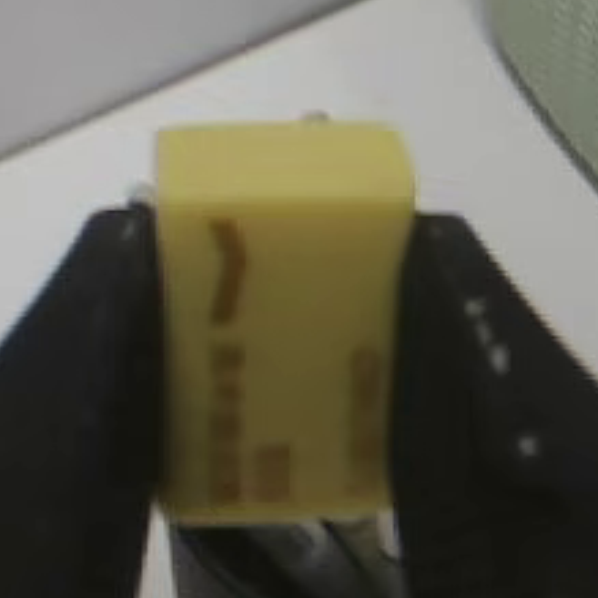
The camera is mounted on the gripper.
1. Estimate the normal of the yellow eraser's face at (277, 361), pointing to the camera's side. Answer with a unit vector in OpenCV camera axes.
(0.12, 0.55, -0.83)
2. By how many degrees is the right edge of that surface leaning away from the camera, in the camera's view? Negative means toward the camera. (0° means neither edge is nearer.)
8
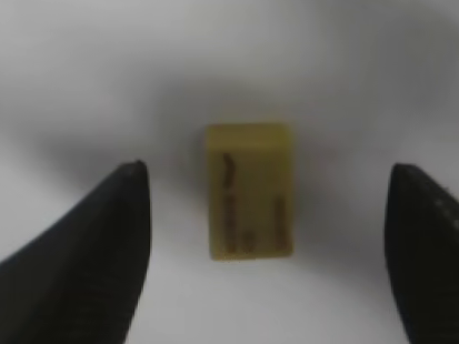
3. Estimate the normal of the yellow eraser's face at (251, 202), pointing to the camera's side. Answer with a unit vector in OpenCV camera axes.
(0.00, 0.41, -0.91)
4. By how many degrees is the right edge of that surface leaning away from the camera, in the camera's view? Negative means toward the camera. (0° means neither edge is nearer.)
2
